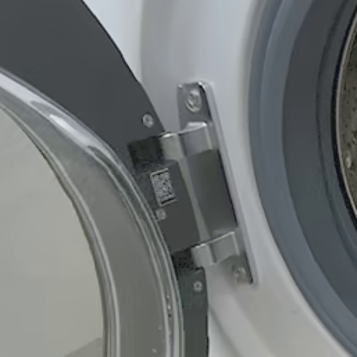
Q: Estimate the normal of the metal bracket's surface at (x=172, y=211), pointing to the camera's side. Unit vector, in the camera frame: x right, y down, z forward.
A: [0.60, -0.01, -0.80]
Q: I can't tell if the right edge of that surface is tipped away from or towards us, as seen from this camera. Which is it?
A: Away.
